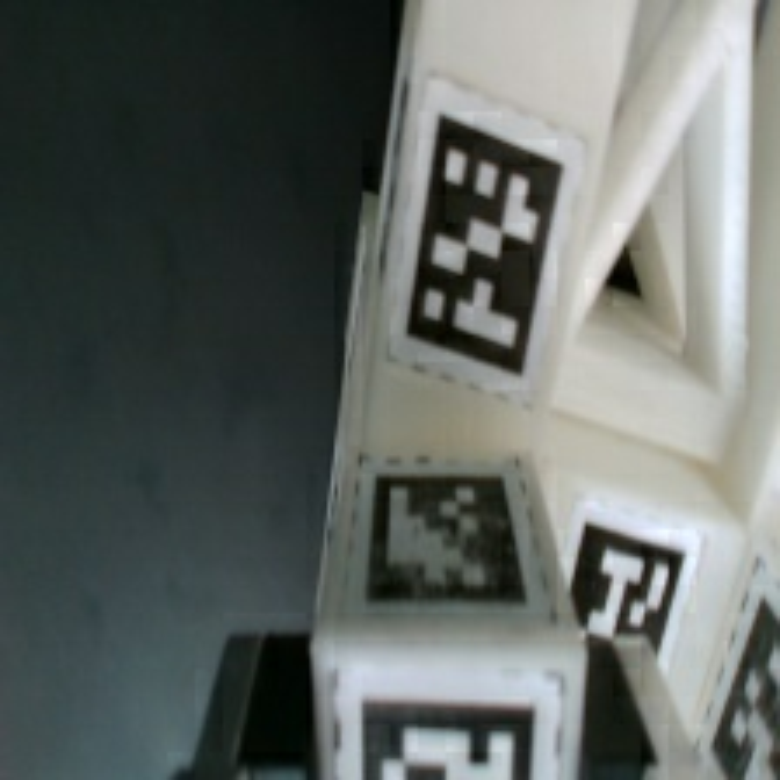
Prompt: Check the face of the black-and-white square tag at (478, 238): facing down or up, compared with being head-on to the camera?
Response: Down.

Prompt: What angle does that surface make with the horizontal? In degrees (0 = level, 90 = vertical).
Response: 2°.

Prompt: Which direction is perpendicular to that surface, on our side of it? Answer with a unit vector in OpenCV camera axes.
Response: (0.04, 0.33, -0.94)

